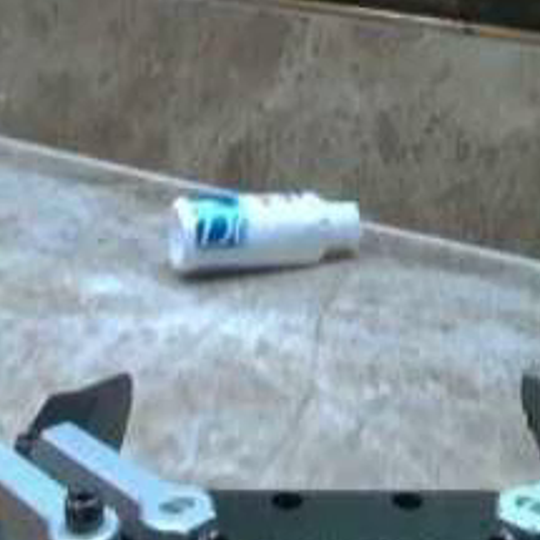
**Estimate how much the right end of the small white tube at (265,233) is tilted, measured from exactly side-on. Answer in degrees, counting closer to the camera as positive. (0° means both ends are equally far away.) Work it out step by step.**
Ends: right (361,229); left (169,237)
Axis, left to right (right, down, forward): [0.90, -0.04, 0.44]
Result: -26

